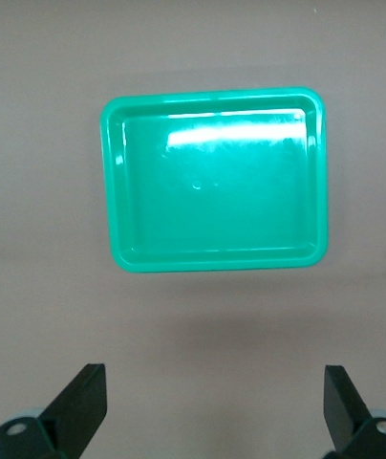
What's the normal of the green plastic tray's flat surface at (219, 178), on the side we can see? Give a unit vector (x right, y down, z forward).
[-0.16, 0.10, -0.98]
